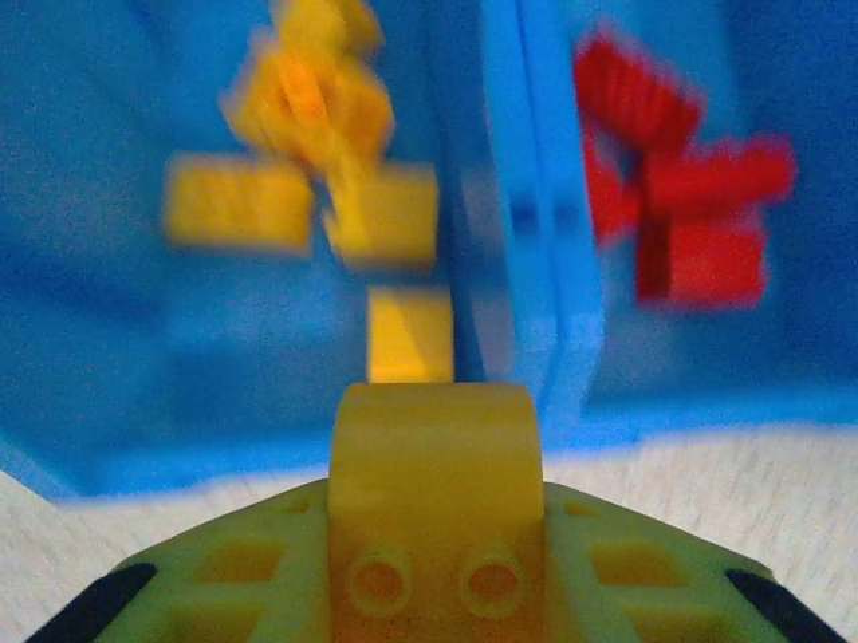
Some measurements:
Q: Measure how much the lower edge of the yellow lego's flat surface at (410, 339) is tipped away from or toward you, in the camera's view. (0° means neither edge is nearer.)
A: 6° toward
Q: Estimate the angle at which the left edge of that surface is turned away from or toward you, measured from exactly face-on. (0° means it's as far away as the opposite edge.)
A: 0°
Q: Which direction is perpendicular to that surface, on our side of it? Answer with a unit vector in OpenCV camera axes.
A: (0.03, -0.15, -0.99)
